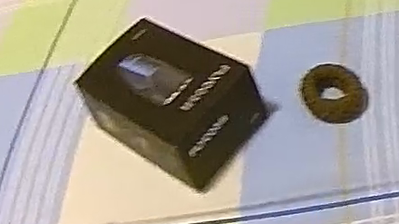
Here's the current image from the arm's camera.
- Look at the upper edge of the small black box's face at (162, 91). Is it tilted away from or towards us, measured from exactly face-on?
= Away
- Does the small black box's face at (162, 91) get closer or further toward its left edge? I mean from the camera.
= Further
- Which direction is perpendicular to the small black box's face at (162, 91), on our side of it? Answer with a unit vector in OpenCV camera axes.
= [-0.33, -0.68, -0.66]
